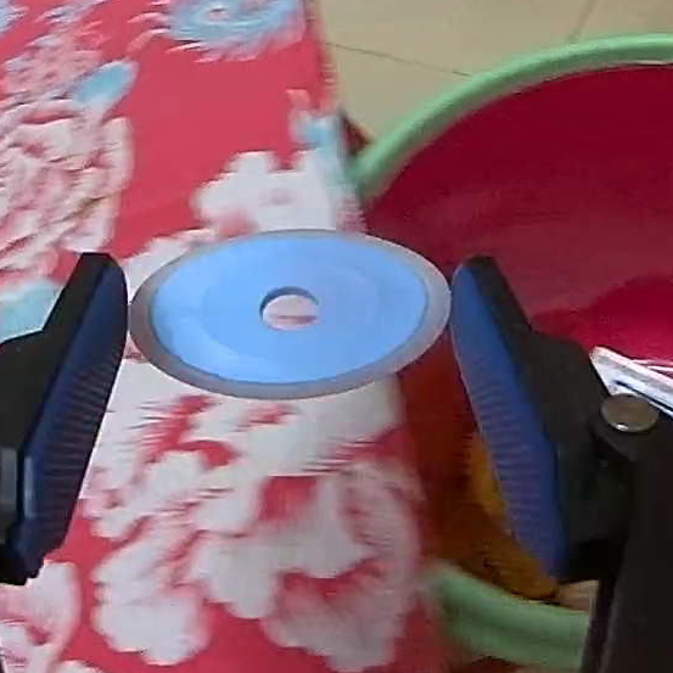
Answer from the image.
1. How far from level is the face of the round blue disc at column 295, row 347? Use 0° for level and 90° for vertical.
13°.
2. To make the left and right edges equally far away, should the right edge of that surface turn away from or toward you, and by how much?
Turn it 7° away from me.
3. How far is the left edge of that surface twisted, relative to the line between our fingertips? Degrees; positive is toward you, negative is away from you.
-7
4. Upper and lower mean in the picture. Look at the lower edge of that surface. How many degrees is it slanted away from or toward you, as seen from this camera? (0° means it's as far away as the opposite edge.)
20° toward.
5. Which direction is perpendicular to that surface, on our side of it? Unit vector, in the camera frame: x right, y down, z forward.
x=-0.06, y=-0.36, z=-0.93
